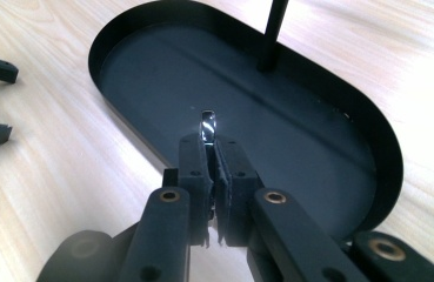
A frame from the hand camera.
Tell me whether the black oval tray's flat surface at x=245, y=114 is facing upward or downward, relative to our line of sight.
Up
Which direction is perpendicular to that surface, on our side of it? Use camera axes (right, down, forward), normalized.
[0.03, -0.47, -0.88]
